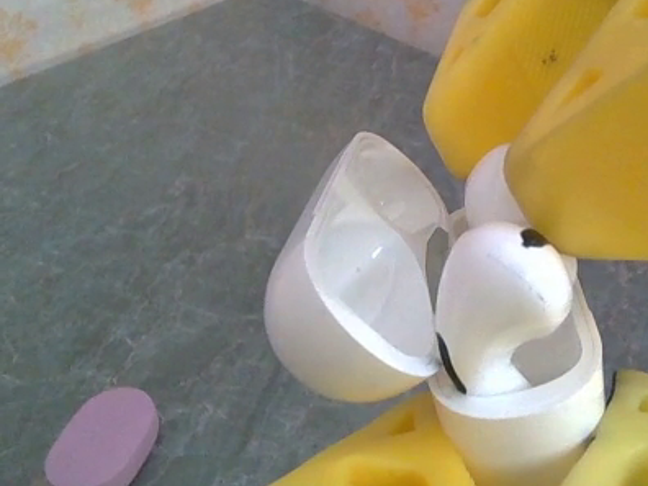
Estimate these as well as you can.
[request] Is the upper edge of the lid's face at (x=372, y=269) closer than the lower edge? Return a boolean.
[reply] false
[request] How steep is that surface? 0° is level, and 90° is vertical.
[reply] 31 degrees
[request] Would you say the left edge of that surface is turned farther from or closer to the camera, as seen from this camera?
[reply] closer
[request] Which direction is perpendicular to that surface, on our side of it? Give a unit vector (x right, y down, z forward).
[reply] [0.51, -0.69, -0.52]
